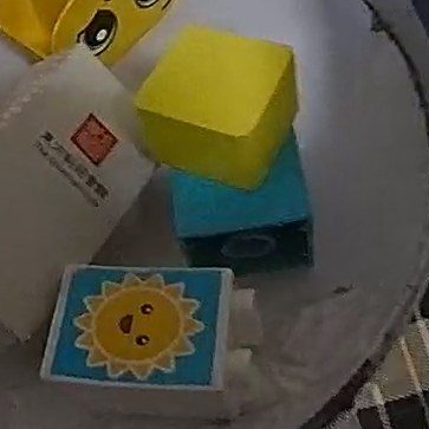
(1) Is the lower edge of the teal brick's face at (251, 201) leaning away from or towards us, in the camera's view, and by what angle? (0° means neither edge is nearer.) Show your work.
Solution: Normal (right, down, forward): x=-0.15, y=-0.46, z=-0.88
Result: 28° towards
